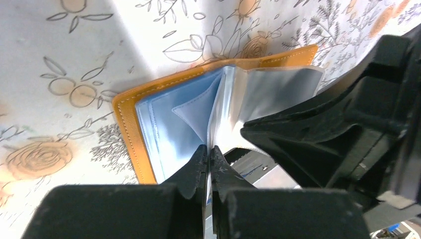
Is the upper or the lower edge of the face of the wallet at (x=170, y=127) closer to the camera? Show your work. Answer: Normal (right, down, forward): [0.54, 0.55, -0.64]
Result: Upper
